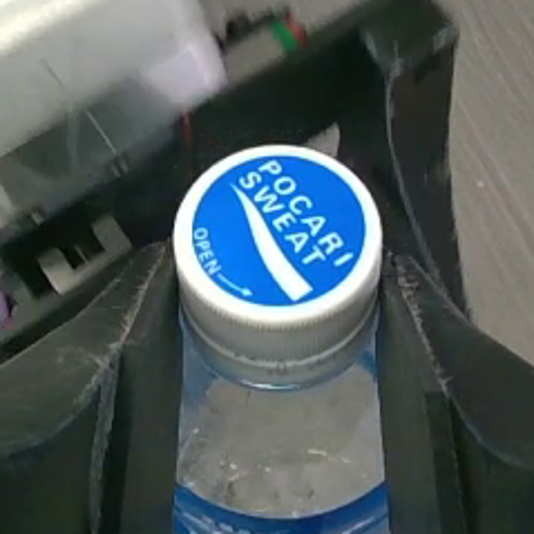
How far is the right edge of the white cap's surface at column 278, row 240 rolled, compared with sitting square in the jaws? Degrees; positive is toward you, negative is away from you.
-2
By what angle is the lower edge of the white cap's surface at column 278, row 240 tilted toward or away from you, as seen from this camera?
29 deg toward me
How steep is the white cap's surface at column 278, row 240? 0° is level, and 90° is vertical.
10 deg
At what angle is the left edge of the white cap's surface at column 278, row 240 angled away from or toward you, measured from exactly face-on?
2 deg toward me
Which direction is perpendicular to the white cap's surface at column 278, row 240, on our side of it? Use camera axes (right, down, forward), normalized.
x=0.01, y=-0.45, z=-0.89
